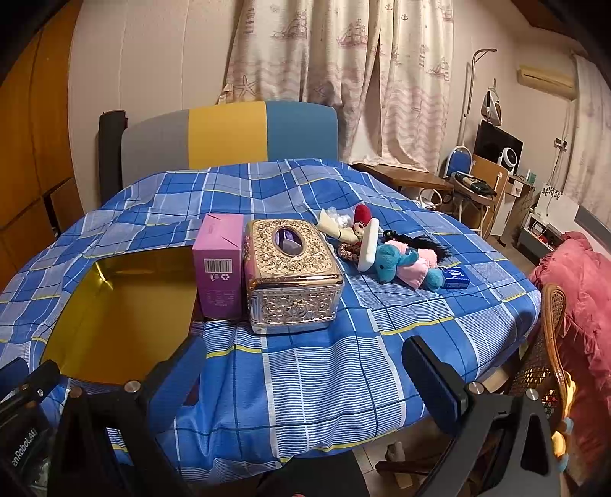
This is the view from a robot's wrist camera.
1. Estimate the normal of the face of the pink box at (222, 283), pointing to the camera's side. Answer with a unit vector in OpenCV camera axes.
x=0.19, y=0.53, z=-0.83
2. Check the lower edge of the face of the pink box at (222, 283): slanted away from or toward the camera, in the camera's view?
away from the camera
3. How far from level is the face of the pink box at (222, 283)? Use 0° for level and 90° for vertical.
90°
